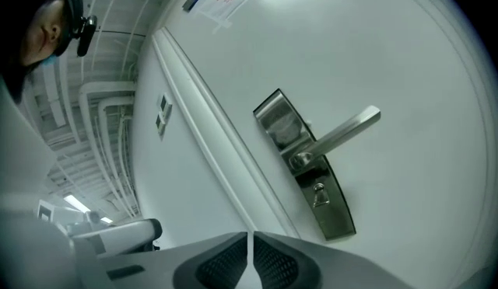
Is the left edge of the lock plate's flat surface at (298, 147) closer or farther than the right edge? farther
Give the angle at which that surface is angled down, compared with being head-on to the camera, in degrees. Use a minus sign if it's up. 5
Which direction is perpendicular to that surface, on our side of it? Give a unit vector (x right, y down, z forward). (-0.53, 0.09, -0.84)
